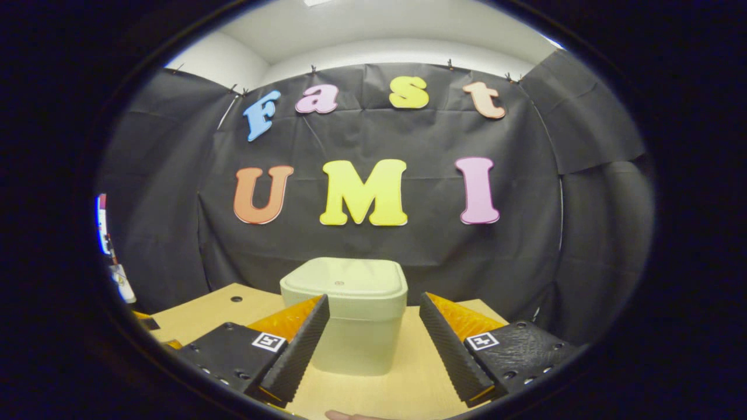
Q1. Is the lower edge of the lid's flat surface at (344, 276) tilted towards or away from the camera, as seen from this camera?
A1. towards

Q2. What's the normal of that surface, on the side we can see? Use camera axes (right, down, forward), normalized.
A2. x=0.02, y=-1.00, z=0.03

